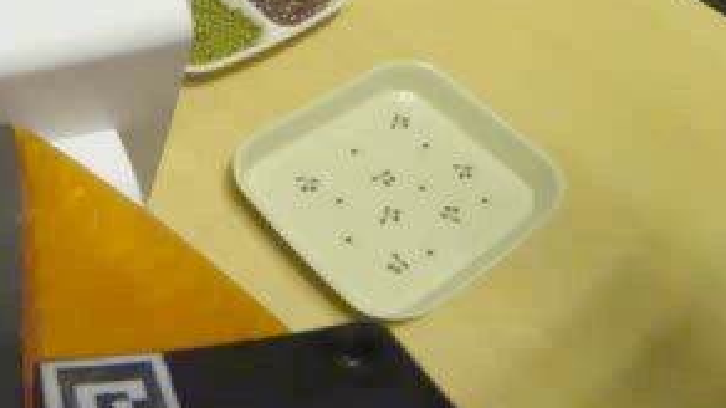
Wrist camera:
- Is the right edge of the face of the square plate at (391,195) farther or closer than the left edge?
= Farther
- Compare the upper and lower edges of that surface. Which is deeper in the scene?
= The upper edge
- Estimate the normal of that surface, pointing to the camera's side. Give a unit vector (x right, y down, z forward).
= (0.29, -0.46, -0.84)
